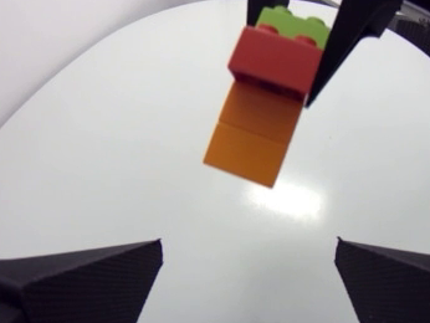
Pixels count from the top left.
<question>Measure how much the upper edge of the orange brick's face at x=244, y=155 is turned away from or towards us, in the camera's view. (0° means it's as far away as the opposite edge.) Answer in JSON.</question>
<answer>{"direction": "towards", "degrees": 2}</answer>
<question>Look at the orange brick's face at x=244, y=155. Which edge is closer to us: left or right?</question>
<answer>The right edge</answer>
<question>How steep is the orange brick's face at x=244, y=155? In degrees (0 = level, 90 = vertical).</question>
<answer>44 deg</answer>
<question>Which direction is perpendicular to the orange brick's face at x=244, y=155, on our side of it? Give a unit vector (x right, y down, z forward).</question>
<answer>[-0.26, 0.06, -0.96]</answer>
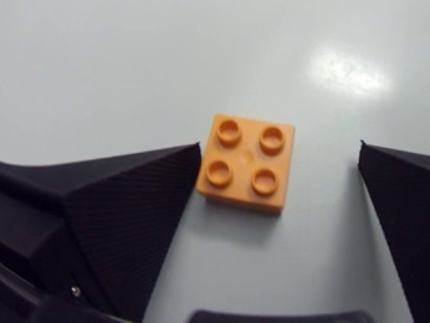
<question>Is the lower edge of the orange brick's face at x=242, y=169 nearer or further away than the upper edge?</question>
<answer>Nearer</answer>
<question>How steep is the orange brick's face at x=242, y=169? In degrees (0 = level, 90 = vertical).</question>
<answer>3 deg</answer>
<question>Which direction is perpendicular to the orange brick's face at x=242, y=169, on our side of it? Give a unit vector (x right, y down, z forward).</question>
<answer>[-0.16, -0.25, -0.96]</answer>
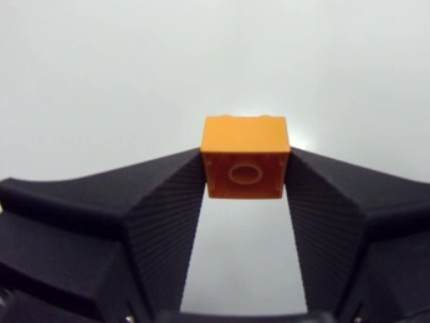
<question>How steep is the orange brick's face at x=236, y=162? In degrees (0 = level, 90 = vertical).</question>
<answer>73 deg</answer>
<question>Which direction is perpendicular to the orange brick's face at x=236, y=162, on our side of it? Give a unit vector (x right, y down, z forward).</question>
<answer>[-0.11, 0.71, -0.69]</answer>
